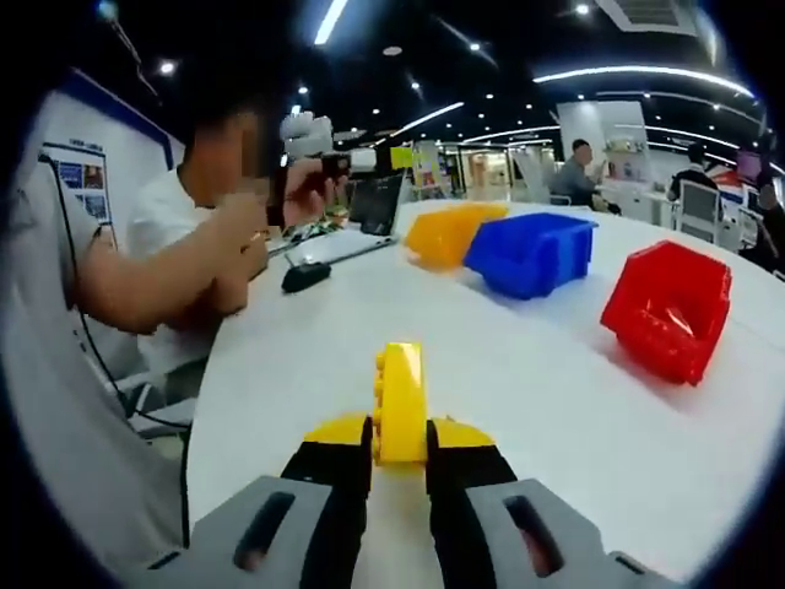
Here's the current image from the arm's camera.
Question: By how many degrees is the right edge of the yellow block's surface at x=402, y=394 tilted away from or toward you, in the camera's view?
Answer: 0°.

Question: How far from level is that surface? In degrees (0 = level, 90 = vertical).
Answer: 15°.

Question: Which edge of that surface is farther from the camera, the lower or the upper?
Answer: Upper.

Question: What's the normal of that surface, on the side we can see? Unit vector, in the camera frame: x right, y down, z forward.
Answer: (-0.03, -0.80, -0.60)

